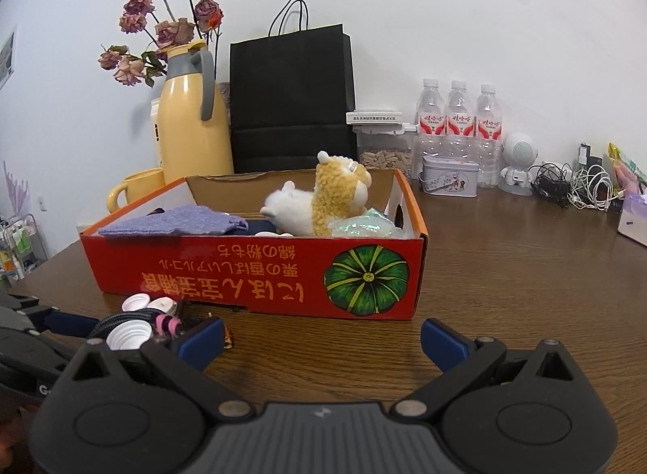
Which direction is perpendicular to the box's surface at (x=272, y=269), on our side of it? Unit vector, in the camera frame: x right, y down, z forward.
(-0.14, 0.45, -0.88)
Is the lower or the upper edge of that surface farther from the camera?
lower
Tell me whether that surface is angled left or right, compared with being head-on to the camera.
left
